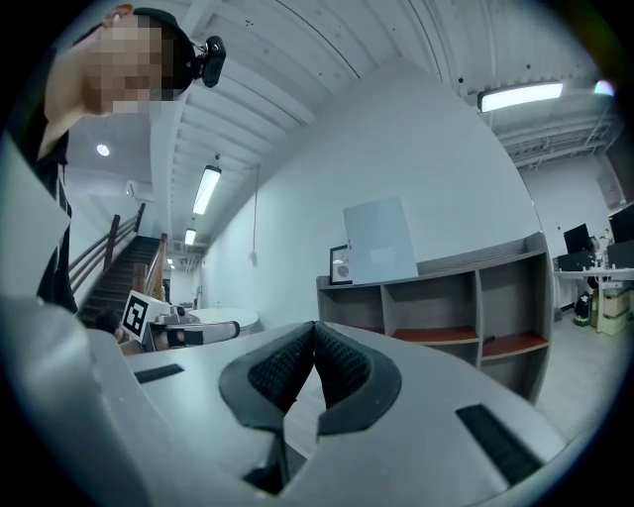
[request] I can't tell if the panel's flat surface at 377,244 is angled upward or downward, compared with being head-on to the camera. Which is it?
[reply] Up.
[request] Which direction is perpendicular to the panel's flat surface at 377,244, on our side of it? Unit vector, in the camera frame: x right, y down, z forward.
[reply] [-0.40, -0.14, -0.90]
